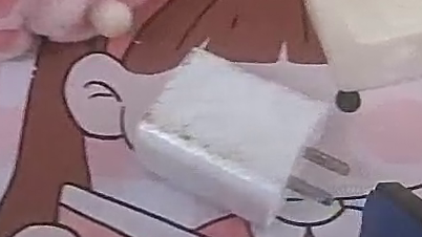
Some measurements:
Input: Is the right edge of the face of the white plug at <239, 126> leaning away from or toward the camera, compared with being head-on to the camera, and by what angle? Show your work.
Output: Normal (right, down, forward): [0.00, -0.54, -0.84]
Result: Away by 2 degrees
